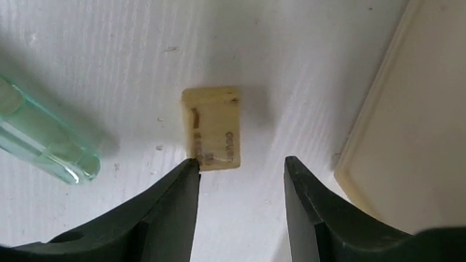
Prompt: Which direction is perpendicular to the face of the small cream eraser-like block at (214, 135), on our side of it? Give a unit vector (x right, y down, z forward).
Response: (0.14, 0.39, -0.91)

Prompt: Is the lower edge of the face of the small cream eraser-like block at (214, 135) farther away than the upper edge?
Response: Yes

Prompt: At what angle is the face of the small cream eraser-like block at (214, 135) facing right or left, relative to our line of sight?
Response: 6° right

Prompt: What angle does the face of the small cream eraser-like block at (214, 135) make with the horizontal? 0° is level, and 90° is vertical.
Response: 6°

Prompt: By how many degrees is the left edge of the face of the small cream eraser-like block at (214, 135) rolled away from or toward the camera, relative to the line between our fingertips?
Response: 11° toward

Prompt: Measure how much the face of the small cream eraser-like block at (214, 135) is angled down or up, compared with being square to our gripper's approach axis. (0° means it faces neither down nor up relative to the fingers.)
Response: 29° up

